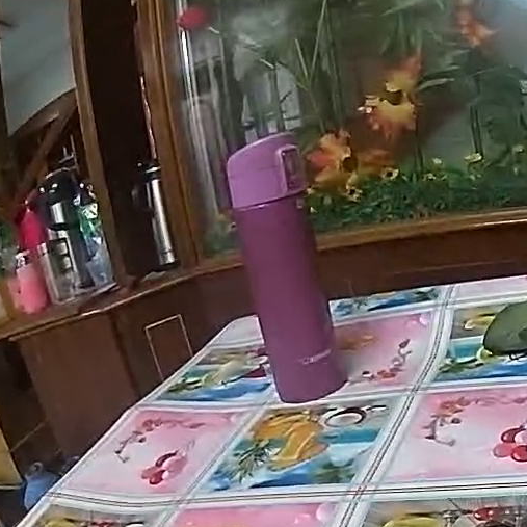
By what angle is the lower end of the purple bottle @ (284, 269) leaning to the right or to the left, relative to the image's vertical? Right by 12 degrees.
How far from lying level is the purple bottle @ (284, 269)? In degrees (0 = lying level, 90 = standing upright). 88 degrees.
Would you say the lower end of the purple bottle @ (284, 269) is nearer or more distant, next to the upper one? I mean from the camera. More distant.
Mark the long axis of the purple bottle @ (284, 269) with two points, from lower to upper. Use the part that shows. (315, 400) and (260, 138)
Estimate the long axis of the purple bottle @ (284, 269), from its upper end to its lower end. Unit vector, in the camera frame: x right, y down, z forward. x=0.24, y=0.95, z=0.20
